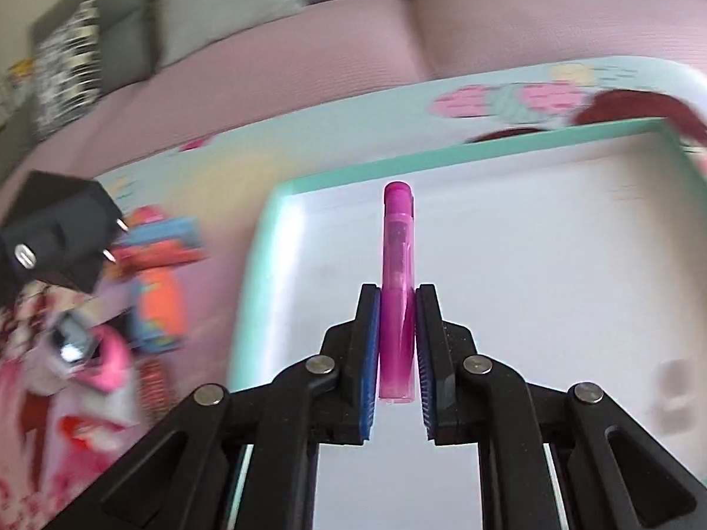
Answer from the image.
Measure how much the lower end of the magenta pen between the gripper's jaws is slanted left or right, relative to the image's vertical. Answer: 1 degree left
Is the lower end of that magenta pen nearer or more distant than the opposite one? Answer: Nearer
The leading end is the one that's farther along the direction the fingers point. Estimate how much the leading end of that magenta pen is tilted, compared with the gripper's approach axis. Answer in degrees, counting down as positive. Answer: -39
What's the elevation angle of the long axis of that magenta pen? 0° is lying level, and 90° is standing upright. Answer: 6 degrees
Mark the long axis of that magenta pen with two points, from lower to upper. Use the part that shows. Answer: column 395, row 403 and column 399, row 181
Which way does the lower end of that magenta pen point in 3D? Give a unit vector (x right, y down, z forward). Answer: x=-0.08, y=0.90, z=-0.44
